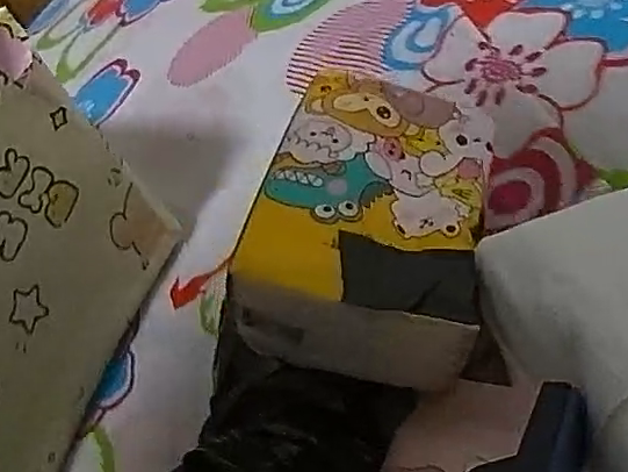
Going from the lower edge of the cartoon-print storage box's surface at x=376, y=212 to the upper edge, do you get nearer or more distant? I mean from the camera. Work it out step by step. Normal (right, down, forward): (0.09, -0.66, -0.75)
Result: more distant
